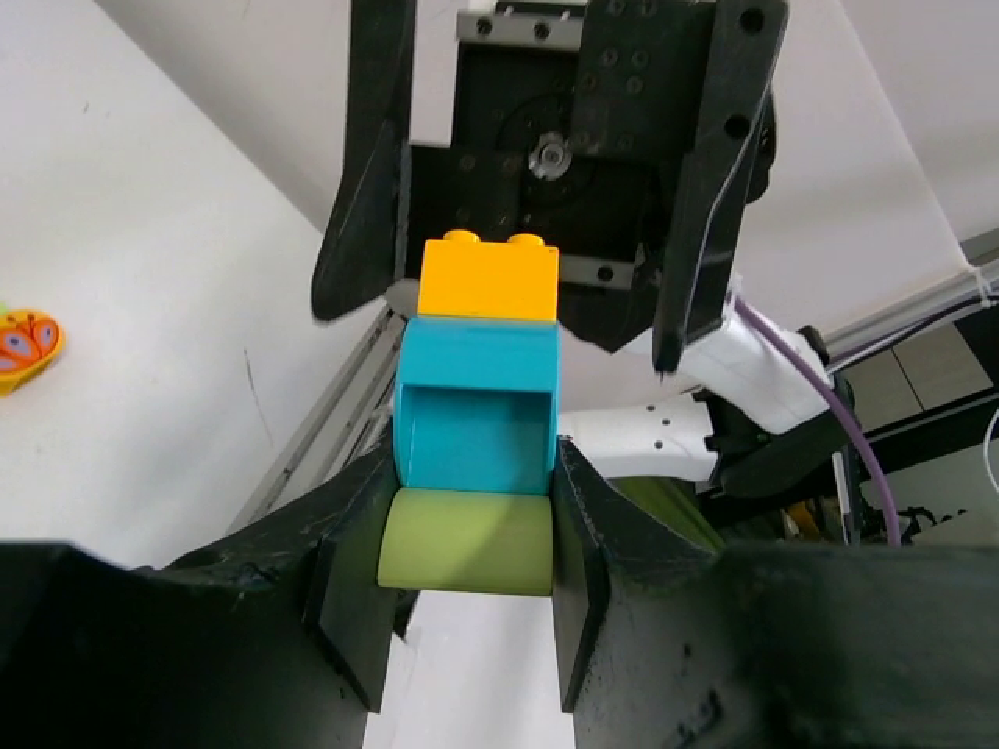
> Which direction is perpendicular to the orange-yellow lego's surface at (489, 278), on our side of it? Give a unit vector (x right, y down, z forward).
(-0.02, -0.59, -0.80)
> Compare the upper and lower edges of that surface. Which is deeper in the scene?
upper
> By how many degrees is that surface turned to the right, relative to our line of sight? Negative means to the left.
-3
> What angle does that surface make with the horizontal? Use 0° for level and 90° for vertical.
49 degrees
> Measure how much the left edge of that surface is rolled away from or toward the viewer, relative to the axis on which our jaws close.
away by 1 degree
